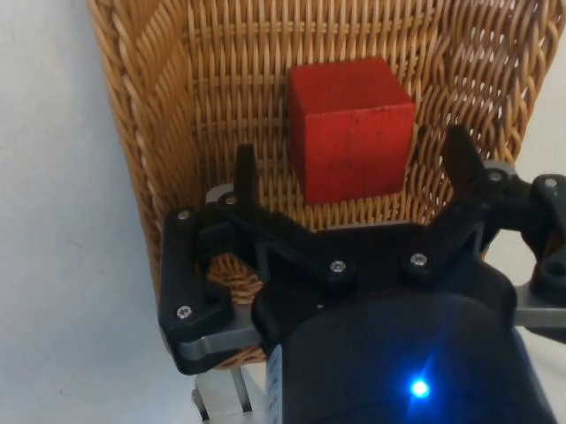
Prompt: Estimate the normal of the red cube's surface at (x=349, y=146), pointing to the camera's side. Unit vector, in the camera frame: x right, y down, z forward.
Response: [0.11, 0.65, -0.76]

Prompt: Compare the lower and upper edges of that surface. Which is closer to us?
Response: Upper.

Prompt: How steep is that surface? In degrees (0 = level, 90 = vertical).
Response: 2 degrees.

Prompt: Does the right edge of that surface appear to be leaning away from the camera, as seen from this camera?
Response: Yes.

